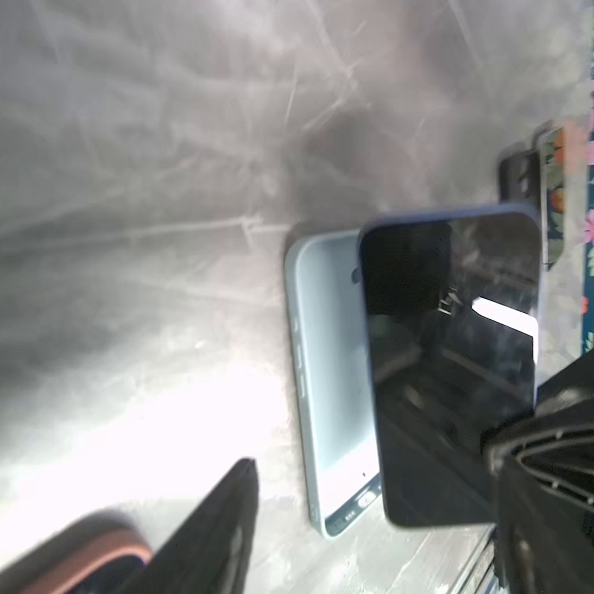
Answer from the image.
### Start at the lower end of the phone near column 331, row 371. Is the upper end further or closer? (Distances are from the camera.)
closer

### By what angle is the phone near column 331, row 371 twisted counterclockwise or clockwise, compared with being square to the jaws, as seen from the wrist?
CCW by 4°

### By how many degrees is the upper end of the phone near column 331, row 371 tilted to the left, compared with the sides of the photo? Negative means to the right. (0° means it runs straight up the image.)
6

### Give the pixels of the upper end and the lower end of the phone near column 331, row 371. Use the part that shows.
column 316, row 234 and column 348, row 533

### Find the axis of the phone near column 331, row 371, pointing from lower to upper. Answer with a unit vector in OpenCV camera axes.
x=-0.13, y=-0.96, z=-0.26

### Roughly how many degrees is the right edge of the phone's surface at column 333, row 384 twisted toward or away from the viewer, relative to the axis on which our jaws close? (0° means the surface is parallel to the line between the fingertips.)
away by 48°

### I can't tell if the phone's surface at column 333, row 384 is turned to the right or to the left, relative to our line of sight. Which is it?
right

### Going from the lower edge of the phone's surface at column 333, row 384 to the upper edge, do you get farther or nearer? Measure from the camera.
nearer

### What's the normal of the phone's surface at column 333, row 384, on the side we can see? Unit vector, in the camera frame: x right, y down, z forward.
x=0.58, y=0.14, z=-0.80

